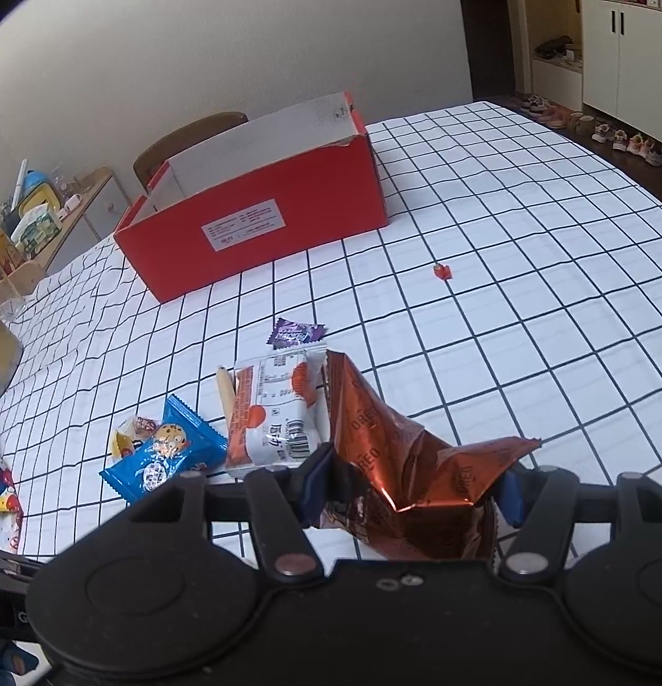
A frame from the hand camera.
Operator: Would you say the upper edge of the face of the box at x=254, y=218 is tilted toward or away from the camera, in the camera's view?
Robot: toward
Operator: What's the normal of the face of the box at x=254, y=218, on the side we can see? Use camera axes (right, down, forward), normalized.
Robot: x=0.11, y=0.78, z=-0.62
